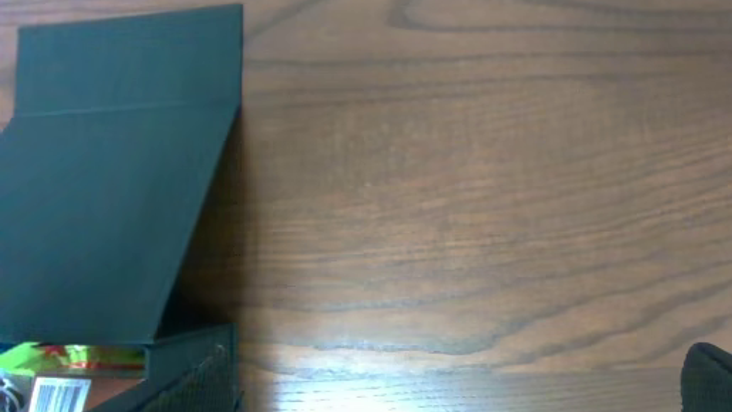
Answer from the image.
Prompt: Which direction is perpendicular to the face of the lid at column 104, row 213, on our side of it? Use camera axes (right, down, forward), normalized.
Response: (-0.30, -0.52, -0.80)

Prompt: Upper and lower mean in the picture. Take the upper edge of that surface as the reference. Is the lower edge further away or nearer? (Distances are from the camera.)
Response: nearer

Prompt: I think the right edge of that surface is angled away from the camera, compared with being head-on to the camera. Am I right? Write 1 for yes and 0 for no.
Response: 0

